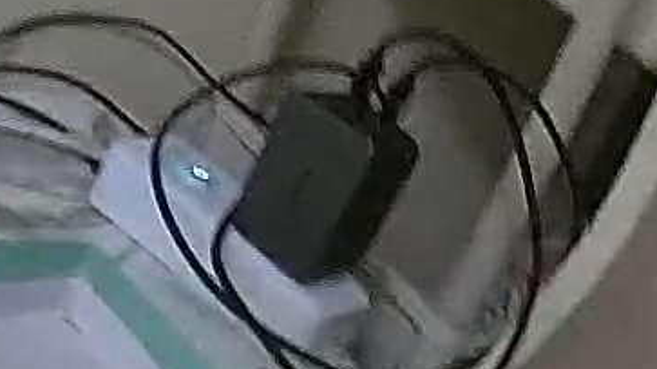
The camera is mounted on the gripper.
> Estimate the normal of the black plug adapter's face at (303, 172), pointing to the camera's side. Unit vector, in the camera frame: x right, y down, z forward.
[-0.48, 0.10, -0.87]
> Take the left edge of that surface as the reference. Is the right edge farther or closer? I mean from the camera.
Closer.
